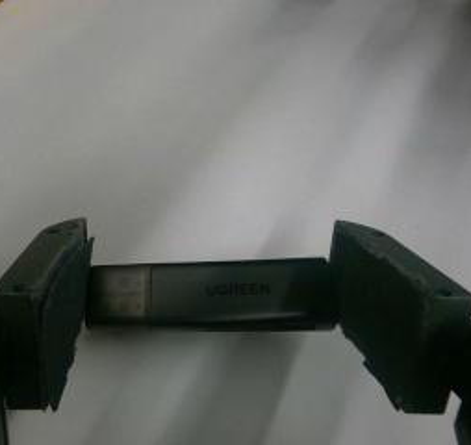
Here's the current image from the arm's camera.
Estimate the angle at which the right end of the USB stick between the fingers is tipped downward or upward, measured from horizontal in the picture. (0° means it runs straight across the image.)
1° down
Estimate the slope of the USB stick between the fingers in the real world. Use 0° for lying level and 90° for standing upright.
5°
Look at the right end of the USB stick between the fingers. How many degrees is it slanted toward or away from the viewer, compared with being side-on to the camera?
4° away
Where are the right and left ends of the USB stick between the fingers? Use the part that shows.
(334, 299) and (86, 294)
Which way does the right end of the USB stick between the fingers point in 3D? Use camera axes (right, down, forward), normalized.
(0.99, 0.02, 0.13)
